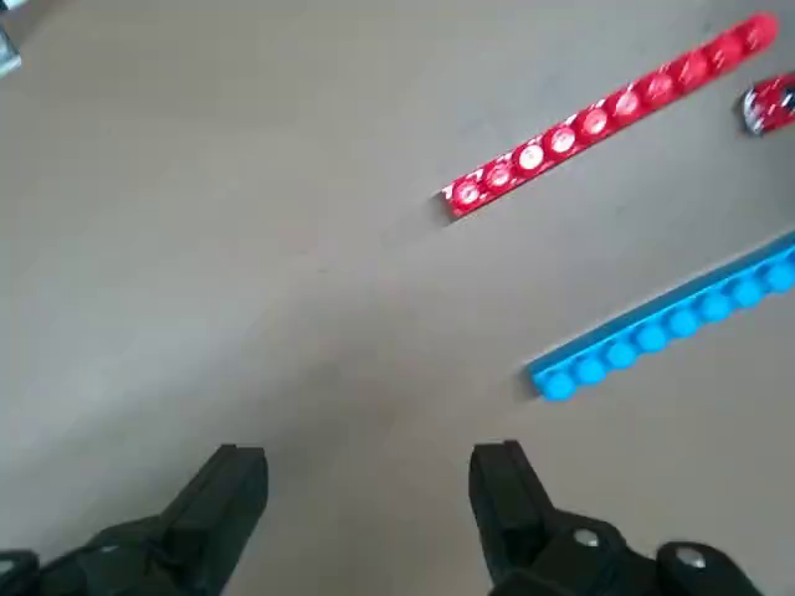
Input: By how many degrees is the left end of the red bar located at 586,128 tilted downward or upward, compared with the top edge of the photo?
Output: Downward by 29 degrees
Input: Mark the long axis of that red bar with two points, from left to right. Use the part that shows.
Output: 446,205 and 777,22
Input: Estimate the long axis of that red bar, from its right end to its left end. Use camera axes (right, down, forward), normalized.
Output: [-0.88, 0.48, 0.07]
